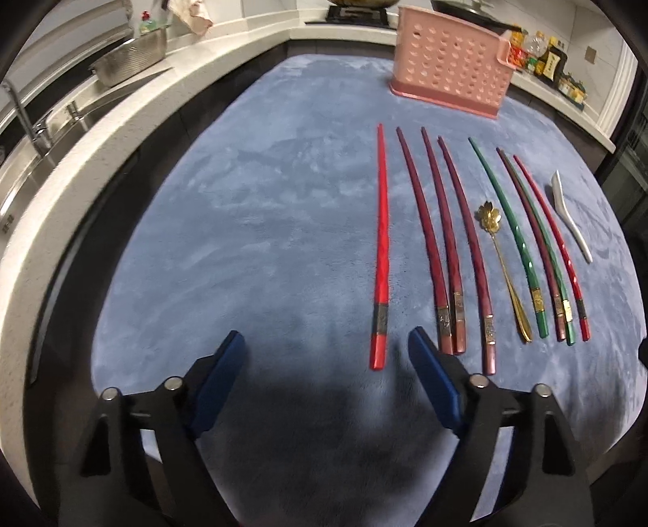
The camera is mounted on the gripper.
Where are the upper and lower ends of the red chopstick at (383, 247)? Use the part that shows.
(380, 123) and (375, 370)
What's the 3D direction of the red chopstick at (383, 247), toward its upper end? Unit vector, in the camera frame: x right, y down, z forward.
[0.14, -0.87, 0.47]
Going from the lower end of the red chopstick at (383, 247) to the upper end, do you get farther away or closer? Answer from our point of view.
farther away
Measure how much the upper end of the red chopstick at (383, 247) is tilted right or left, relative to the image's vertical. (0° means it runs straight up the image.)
right by 1°
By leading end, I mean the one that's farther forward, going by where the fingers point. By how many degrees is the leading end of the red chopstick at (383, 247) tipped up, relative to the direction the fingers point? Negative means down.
46
